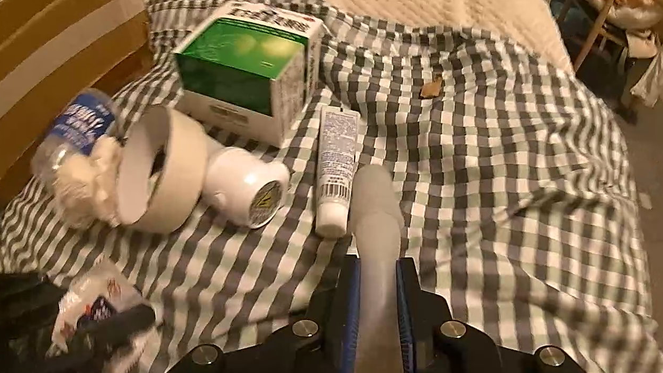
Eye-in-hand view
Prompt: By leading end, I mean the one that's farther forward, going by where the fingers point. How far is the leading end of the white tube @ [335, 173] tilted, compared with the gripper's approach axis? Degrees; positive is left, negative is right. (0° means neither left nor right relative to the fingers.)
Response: 1

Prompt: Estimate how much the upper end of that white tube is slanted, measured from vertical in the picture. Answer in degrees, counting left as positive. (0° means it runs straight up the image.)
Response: -6

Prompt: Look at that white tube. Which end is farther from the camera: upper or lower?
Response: upper

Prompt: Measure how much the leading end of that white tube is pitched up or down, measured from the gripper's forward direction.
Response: up by 36°

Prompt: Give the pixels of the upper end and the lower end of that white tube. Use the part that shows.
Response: [342, 107] and [329, 238]

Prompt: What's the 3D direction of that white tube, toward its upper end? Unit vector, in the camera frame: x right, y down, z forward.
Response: (0.08, -0.78, 0.61)

